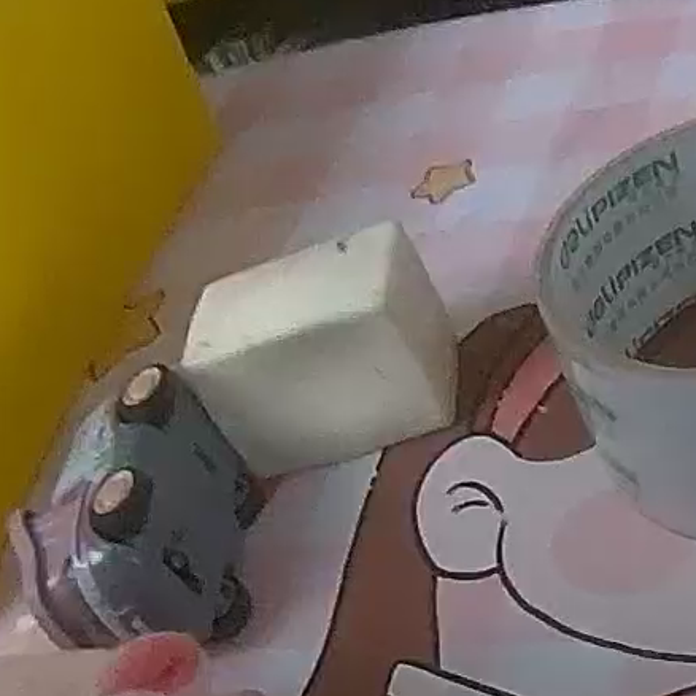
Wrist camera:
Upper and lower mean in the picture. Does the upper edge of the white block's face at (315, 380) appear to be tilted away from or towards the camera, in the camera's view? towards
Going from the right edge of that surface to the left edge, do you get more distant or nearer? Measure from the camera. more distant
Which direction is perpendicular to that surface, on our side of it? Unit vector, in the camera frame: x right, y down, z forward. (-0.09, 0.63, -0.77)
